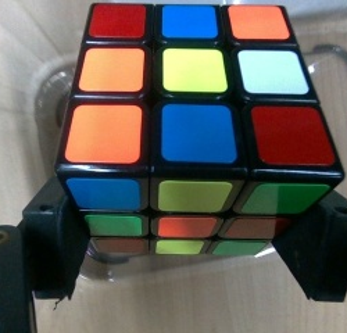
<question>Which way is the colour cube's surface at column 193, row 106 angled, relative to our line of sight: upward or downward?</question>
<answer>upward</answer>
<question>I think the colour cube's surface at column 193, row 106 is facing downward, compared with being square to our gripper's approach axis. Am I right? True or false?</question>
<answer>false</answer>
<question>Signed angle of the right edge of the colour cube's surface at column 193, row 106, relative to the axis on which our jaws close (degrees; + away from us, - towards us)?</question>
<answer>-1</answer>
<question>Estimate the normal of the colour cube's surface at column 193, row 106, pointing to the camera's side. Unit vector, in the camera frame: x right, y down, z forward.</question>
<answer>(0.06, -0.44, -0.89)</answer>
